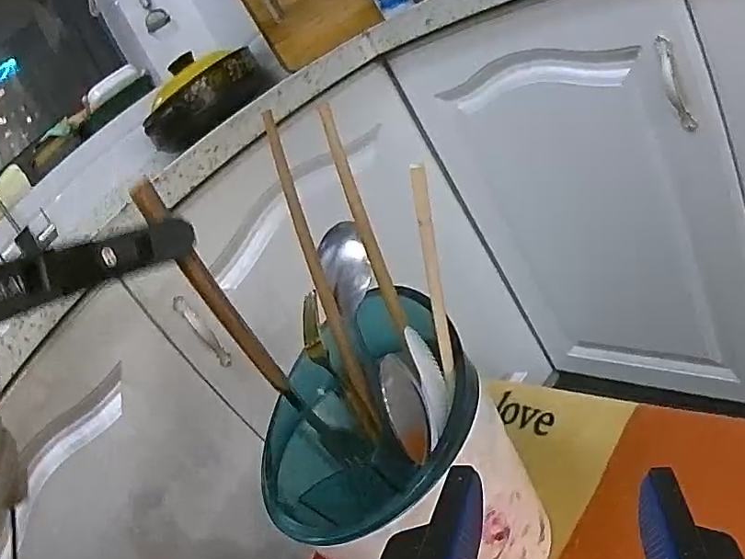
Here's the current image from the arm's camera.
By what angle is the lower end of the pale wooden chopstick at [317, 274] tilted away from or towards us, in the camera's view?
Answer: 3 deg away from us
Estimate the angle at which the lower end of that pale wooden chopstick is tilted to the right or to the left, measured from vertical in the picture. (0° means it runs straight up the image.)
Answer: 19 deg to the right
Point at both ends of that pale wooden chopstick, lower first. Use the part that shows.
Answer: [380, 435] and [266, 110]
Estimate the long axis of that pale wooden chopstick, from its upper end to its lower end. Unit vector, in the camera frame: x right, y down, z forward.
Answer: x=0.34, y=0.94, z=0.09
